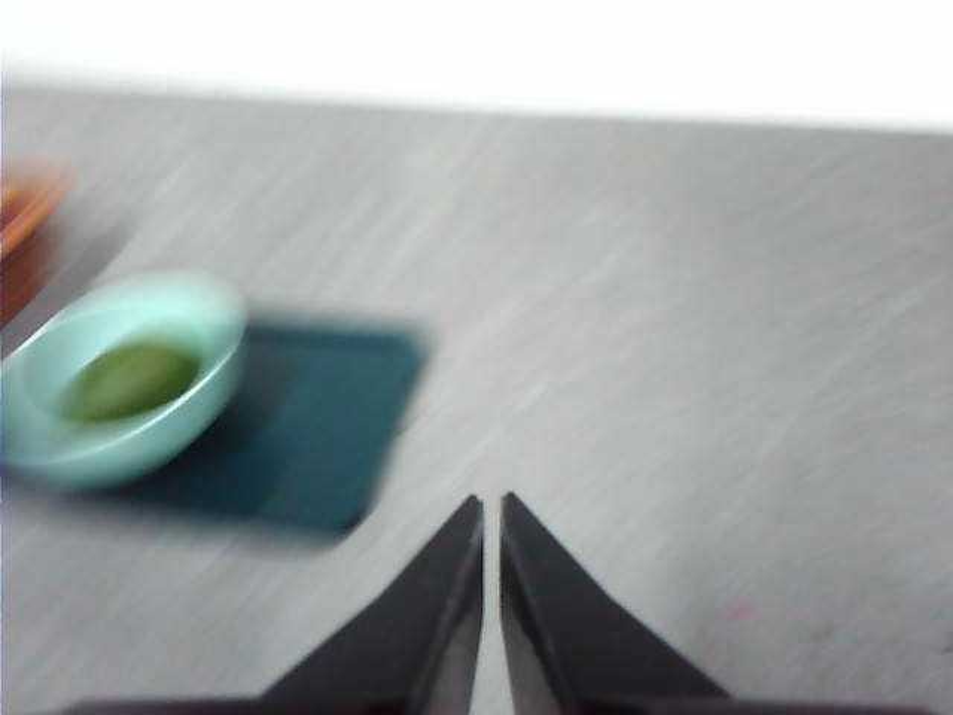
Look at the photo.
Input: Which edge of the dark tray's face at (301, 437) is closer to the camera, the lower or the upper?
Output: lower
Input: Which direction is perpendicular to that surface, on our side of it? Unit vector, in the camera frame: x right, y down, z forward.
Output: x=-0.06, y=-0.71, z=-0.70
